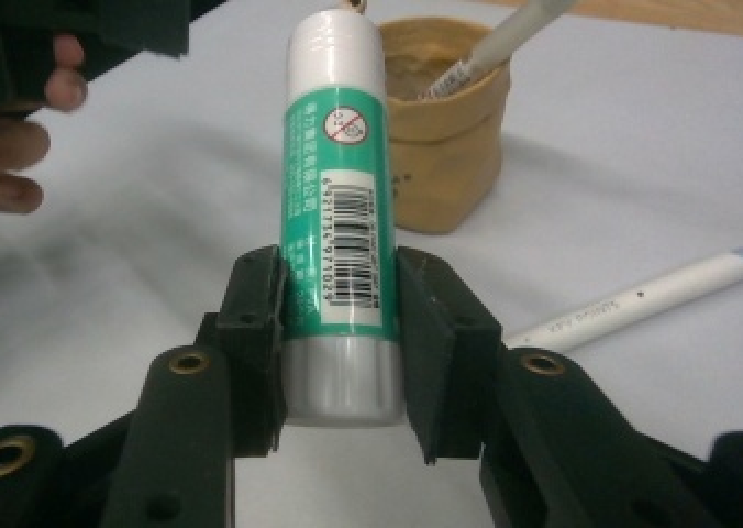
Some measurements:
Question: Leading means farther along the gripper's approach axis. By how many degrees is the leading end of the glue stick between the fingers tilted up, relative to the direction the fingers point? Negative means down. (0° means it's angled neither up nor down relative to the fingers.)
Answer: 50

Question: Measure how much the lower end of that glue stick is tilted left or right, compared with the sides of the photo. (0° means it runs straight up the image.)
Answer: right by 2 degrees

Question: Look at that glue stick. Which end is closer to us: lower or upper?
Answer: lower

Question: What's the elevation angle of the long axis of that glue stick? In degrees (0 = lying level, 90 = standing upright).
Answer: 19 degrees

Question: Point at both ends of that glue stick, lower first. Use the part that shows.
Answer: (342, 425) and (330, 9)

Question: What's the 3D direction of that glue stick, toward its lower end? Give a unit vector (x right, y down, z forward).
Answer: [0.05, 0.93, -0.37]

